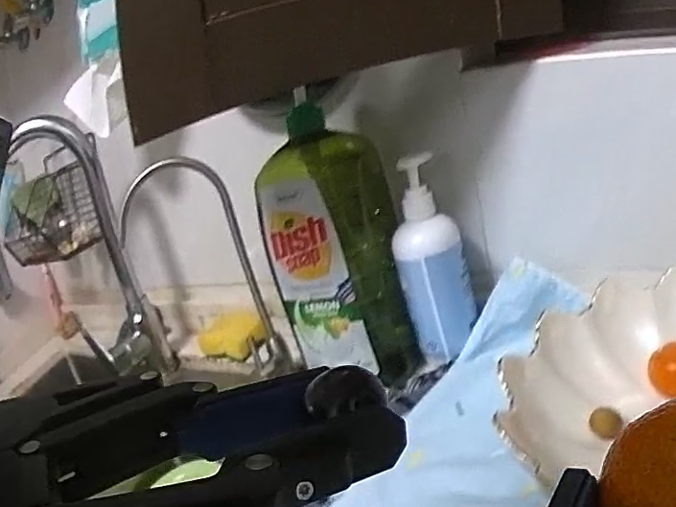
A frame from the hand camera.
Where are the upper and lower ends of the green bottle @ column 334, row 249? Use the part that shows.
column 299, row 103 and column 382, row 391
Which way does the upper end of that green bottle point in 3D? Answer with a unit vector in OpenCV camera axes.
x=-0.31, y=-0.93, z=-0.20
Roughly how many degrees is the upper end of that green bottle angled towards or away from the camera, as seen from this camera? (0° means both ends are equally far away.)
12 deg towards
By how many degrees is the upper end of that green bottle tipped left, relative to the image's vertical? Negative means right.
16
